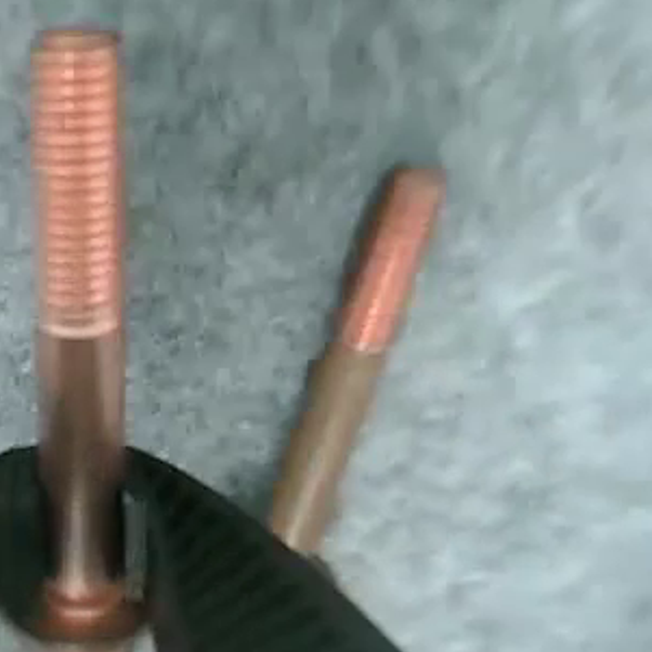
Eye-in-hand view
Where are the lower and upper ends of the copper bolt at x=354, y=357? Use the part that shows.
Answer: x=284, y=545 and x=425, y=167
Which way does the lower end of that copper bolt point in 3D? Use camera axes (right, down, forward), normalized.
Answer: [-0.33, 0.92, 0.22]
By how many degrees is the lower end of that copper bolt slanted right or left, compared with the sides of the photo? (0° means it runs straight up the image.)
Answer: left by 20°
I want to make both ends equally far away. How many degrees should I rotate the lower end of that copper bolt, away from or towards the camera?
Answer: turn it towards the camera by 14°
